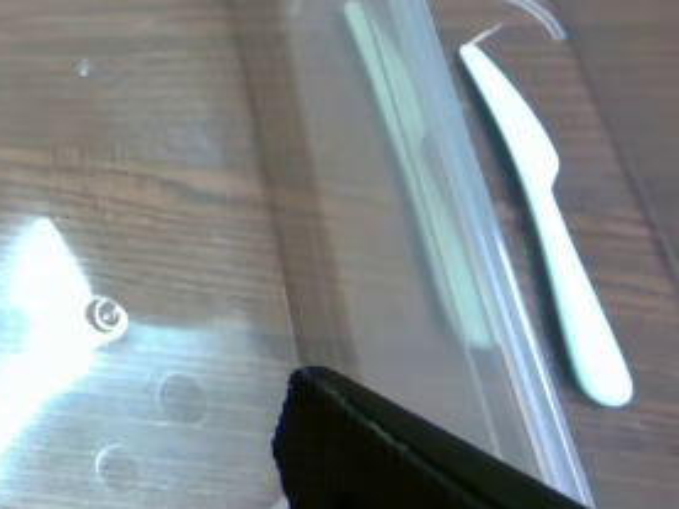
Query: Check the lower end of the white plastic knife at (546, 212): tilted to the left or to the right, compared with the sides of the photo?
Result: right
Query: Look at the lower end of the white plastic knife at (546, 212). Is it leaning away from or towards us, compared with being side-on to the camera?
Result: towards
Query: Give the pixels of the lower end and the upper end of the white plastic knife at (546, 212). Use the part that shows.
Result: (613, 406) and (488, 38)
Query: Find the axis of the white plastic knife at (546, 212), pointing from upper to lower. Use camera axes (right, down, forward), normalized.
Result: [0.13, 0.94, -0.30]
